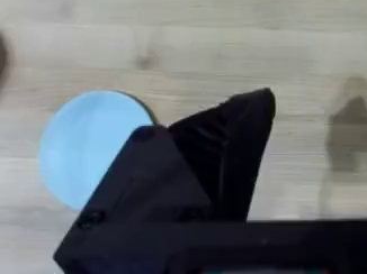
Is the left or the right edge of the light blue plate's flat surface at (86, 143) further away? left
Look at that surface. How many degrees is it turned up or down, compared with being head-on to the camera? 2° down
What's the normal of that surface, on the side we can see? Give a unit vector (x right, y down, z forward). (-0.42, 0.02, -0.91)
